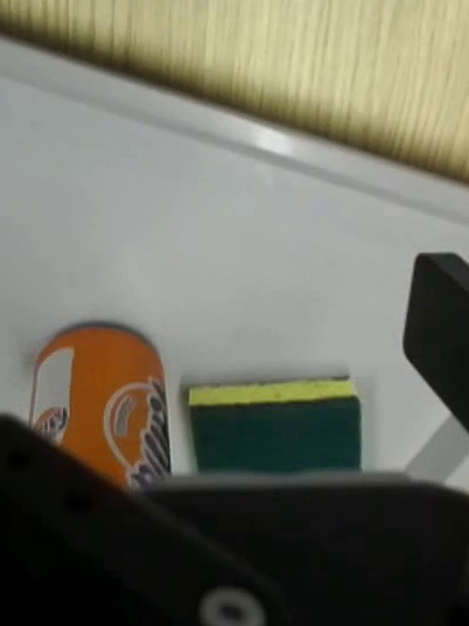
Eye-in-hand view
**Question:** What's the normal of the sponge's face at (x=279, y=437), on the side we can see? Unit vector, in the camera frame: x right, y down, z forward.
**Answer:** (0.11, 0.46, -0.88)

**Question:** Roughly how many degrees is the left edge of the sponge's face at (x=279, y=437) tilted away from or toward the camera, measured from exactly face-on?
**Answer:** 10° toward the camera

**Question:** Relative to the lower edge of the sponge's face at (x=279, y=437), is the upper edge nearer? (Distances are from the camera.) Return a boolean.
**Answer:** true

